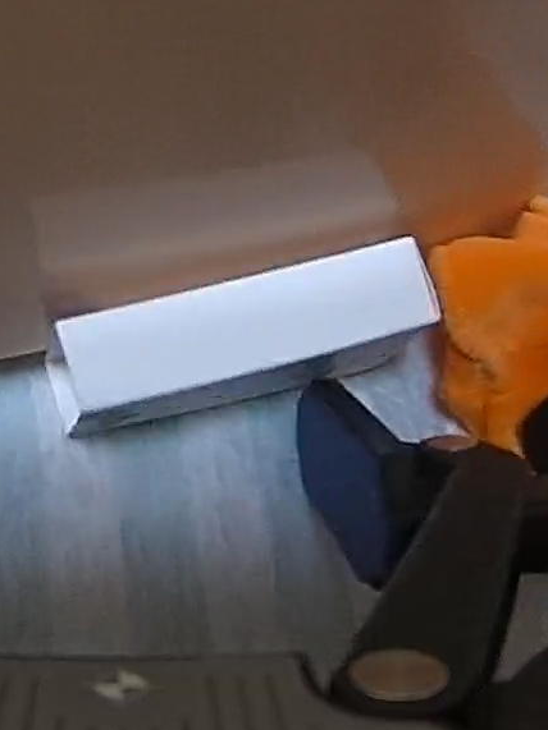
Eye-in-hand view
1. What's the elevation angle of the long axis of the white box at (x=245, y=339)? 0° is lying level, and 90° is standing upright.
3 degrees
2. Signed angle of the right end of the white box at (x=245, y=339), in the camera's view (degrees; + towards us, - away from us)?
-15
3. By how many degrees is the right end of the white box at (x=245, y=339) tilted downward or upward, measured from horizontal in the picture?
up by 15 degrees
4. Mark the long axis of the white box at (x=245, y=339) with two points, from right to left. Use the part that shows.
(x=434, y=285) and (x=53, y=387)
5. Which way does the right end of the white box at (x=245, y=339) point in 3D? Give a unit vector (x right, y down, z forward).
[0.93, -0.26, 0.27]
